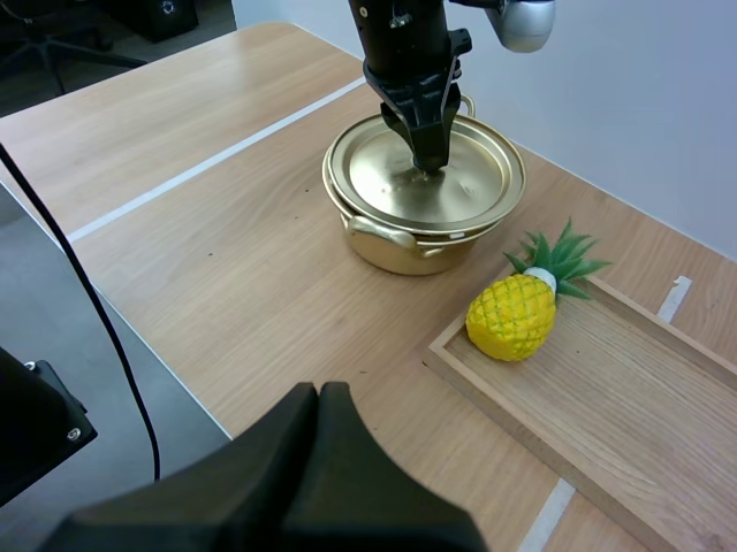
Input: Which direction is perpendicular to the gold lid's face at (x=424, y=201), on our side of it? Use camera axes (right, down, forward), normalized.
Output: (0.06, -0.61, -0.79)
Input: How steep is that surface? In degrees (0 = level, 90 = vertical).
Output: 1°
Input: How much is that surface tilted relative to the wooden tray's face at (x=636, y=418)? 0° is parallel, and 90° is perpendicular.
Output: 1°
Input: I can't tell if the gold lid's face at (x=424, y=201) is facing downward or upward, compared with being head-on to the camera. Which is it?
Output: up
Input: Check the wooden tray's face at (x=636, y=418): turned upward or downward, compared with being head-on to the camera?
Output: up
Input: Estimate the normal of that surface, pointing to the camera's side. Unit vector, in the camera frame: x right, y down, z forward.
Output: (0.06, -0.59, -0.80)
